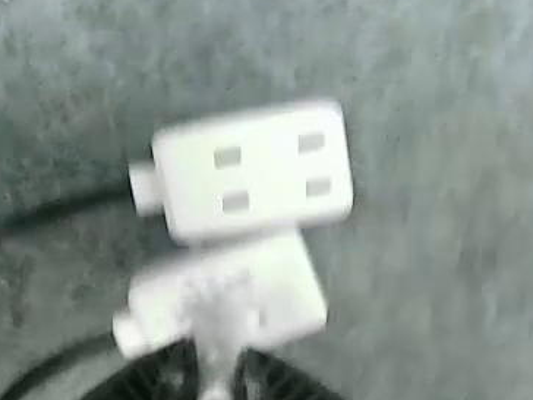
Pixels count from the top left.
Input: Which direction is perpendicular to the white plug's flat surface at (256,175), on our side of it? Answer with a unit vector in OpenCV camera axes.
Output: (0.14, 0.18, -0.97)
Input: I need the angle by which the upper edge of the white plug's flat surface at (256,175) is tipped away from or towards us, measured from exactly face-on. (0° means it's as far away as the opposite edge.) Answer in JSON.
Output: {"direction": "towards", "degrees": 8}
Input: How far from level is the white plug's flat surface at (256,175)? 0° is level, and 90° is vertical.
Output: 6 degrees
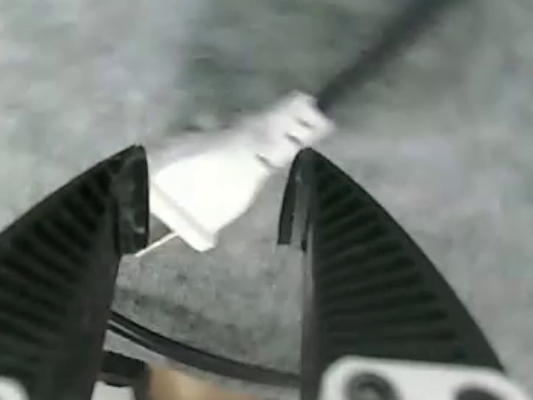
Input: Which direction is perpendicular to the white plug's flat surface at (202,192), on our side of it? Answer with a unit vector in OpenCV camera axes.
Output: (0.05, 0.41, -0.91)
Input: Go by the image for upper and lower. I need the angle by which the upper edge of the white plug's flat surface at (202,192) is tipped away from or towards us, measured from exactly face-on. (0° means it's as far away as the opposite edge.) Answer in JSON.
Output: {"direction": "towards", "degrees": 24}
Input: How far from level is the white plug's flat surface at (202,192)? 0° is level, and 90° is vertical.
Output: 17 degrees
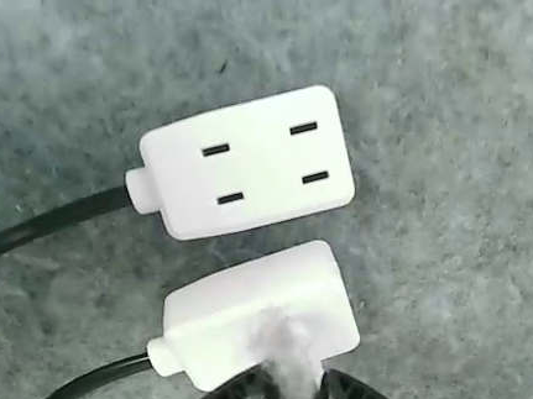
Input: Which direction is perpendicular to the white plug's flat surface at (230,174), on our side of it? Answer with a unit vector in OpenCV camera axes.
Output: (-0.08, 0.25, -0.96)
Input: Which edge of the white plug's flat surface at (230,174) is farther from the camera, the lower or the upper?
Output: lower
